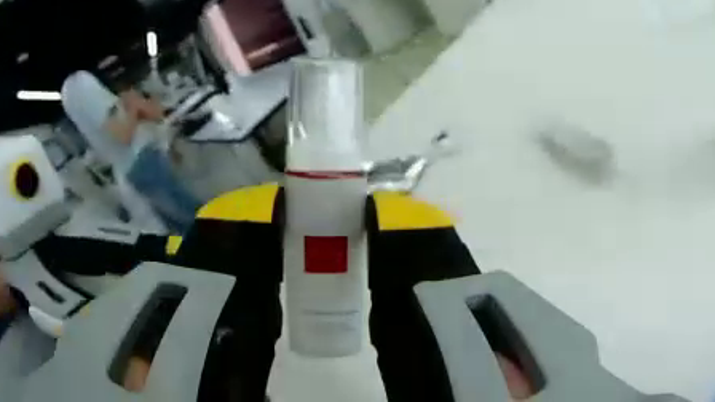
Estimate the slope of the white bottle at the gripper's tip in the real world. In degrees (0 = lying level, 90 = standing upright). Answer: 53°
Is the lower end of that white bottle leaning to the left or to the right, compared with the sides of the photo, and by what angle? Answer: 0°
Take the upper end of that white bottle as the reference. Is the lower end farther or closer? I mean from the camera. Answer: farther
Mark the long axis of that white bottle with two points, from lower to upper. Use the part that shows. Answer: (327, 356) and (325, 59)
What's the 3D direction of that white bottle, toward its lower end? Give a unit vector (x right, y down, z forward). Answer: [0.01, 0.97, 0.23]
